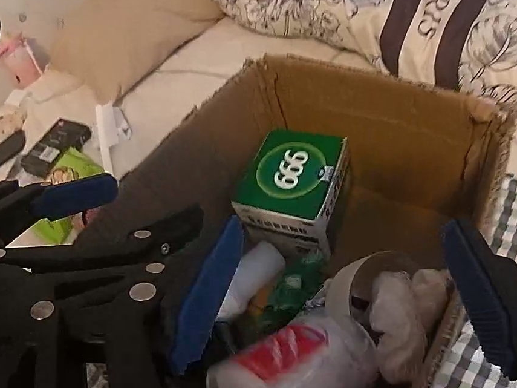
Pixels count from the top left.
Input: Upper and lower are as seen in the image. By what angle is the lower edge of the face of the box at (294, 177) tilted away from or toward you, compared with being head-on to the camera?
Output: Toward me by 37°.
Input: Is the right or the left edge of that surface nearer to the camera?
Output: The right edge.
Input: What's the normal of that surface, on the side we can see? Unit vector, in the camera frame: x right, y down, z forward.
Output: [-0.27, -0.56, -0.78]
